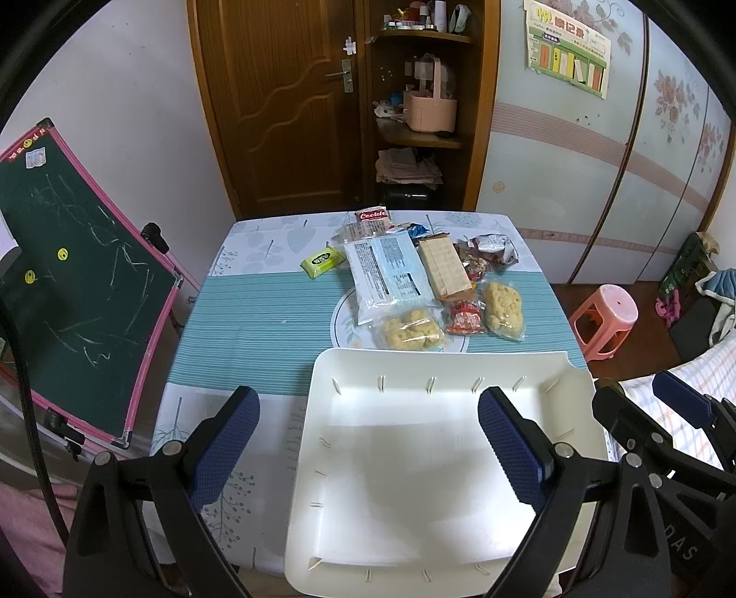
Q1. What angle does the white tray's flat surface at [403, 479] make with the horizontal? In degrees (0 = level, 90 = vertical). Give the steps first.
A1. Normal (right, down, forward): [-0.02, -0.65, -0.76]
Up: [-0.03, -0.66, -0.75]
Result: 1 deg

